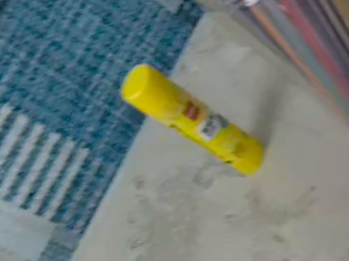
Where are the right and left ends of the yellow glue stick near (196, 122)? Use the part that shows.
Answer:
(261, 164) and (126, 76)
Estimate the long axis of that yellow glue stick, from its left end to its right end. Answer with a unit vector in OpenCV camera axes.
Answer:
x=0.76, y=0.45, z=0.47
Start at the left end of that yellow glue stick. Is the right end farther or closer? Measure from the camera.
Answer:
Farther.
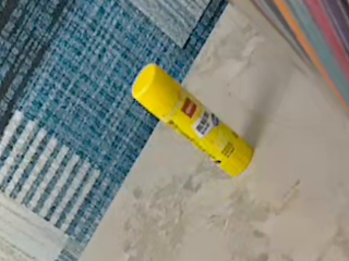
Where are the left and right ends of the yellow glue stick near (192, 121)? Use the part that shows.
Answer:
(137, 76) and (247, 165)
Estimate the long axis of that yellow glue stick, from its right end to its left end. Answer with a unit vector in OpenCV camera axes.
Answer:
x=-0.73, y=-0.52, z=-0.43
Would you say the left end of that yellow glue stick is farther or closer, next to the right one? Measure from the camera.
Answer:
Closer.
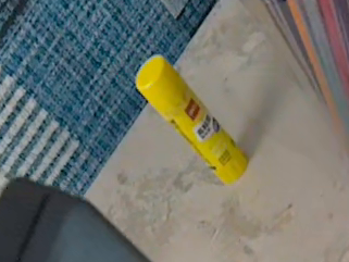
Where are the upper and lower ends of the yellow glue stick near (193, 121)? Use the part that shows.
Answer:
(143, 65) and (241, 174)
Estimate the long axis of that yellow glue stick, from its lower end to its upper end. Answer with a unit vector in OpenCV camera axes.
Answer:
x=-0.63, y=-0.58, z=-0.52
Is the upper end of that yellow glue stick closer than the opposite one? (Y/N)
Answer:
Y
